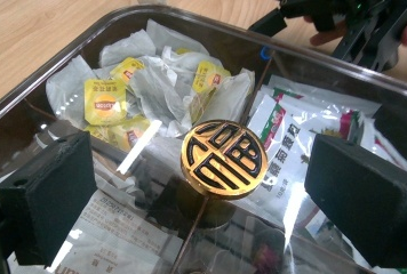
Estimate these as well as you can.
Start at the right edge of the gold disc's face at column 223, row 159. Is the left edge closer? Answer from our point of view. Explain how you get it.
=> Normal (right, down, forward): (0.12, -0.51, -0.85)
Result: yes
